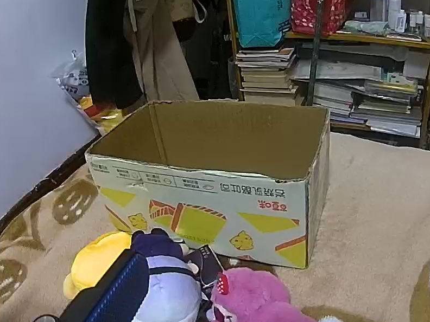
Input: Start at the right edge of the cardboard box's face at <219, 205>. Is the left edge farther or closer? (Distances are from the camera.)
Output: Farther.
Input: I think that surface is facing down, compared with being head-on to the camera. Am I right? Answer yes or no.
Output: Yes.
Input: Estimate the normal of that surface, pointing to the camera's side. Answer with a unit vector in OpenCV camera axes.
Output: x=-0.39, y=0.56, z=-0.73
